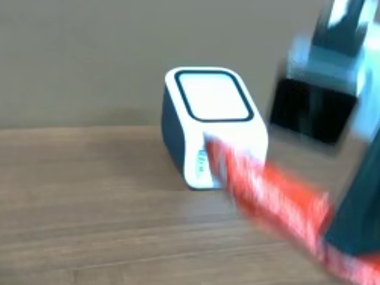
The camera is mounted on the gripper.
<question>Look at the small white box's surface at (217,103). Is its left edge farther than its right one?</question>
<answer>No.</answer>
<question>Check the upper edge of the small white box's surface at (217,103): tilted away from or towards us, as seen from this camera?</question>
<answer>Away.</answer>
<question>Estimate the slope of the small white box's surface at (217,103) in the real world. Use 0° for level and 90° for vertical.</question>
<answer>19°.</answer>
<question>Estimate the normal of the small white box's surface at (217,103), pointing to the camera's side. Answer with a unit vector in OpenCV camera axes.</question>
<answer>x=0.20, y=-0.73, z=-0.65</answer>
